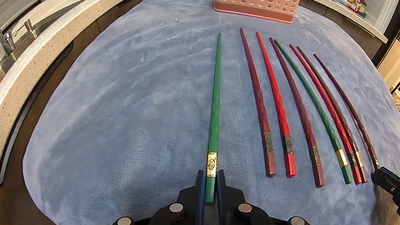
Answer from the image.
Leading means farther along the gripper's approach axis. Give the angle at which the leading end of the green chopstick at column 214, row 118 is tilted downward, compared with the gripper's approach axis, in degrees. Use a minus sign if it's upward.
-44
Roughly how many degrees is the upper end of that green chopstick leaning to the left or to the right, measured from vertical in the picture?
4 deg right
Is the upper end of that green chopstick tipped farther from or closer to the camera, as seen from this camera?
Farther
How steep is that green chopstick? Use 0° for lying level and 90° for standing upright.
1 deg
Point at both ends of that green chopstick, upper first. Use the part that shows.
column 219, row 33 and column 208, row 204
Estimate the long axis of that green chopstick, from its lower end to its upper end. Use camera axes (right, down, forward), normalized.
x=0.10, y=-0.80, z=0.59
